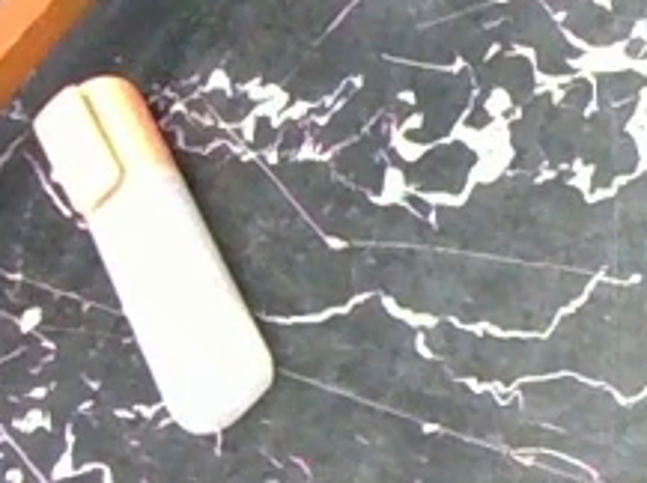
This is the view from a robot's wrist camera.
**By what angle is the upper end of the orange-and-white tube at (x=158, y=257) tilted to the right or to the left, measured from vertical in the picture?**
to the left by 26°

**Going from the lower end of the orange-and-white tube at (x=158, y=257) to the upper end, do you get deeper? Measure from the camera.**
yes

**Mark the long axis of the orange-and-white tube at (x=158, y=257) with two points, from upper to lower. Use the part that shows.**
(x=75, y=84) and (x=238, y=423)

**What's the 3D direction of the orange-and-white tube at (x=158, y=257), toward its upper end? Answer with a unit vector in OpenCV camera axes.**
(-0.33, -0.70, 0.63)

